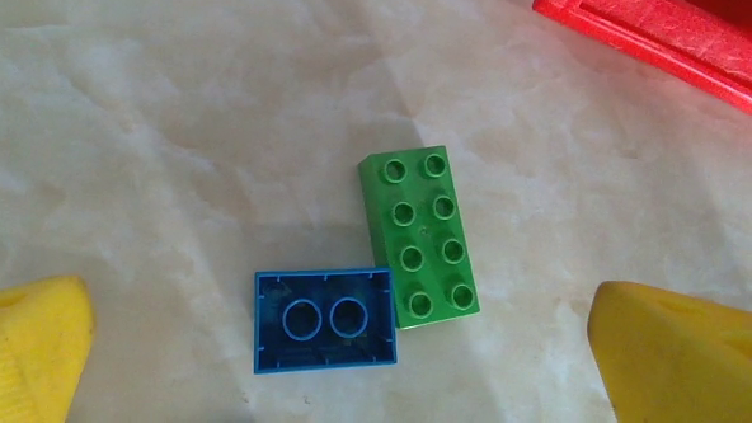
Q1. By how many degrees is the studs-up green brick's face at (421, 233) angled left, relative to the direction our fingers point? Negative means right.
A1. -12

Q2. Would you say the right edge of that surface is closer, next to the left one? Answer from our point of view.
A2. No.

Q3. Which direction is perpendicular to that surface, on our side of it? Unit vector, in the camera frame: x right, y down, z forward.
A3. x=0.22, y=-0.12, z=-0.97

